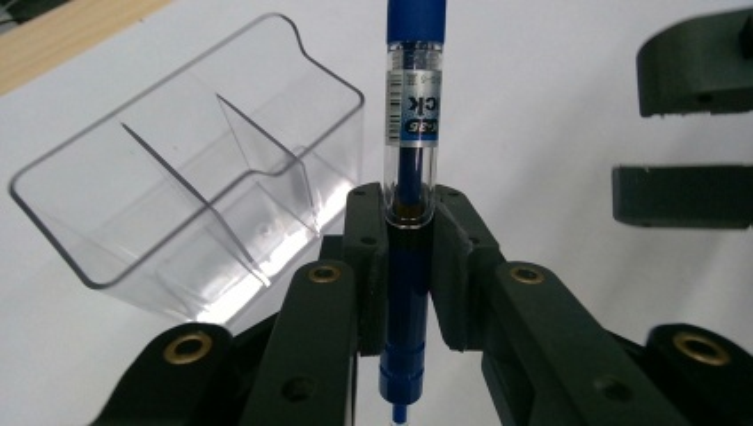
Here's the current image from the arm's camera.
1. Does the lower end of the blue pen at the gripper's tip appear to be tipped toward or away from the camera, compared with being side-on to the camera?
away from the camera
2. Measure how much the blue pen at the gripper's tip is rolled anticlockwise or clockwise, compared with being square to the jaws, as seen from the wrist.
0 degrees
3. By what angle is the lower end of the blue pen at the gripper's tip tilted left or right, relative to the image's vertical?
left by 2 degrees
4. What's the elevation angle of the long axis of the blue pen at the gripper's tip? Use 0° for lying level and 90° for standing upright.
40 degrees
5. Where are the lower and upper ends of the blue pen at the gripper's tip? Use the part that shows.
(x=402, y=424) and (x=417, y=0)
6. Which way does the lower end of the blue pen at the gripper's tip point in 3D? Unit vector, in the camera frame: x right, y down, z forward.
(-0.01, 0.97, 0.24)
